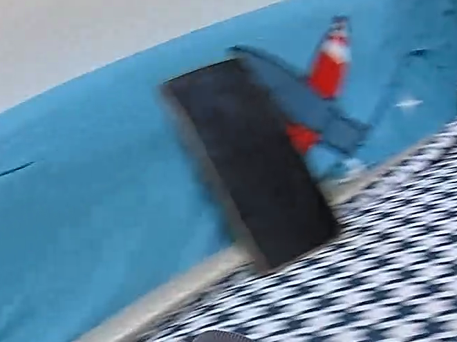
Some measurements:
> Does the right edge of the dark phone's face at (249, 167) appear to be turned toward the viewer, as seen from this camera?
nope
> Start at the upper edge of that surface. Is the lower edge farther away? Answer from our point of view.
nope
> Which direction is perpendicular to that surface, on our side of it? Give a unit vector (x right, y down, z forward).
(0.21, -0.37, -0.91)
